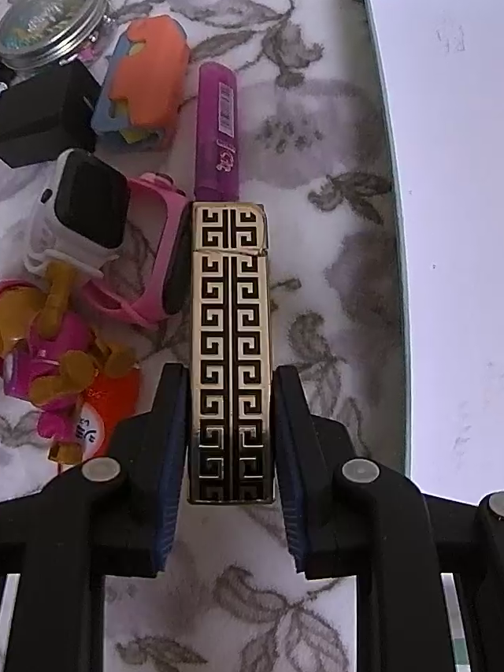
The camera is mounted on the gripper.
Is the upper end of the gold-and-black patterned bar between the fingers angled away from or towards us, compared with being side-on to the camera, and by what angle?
17 degrees away.
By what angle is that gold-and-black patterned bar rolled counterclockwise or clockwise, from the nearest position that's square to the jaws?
0 degrees.
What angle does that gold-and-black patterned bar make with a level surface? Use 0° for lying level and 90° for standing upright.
6 degrees.
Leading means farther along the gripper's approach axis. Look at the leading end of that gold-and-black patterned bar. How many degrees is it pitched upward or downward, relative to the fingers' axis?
48 degrees up.
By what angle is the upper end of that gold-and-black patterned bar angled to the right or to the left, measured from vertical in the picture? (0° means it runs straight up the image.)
0 degrees.
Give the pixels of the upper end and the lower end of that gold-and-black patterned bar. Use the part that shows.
(229,201) and (231,503)
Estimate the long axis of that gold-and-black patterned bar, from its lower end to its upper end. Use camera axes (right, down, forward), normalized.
(-0.02, -0.95, 0.30)
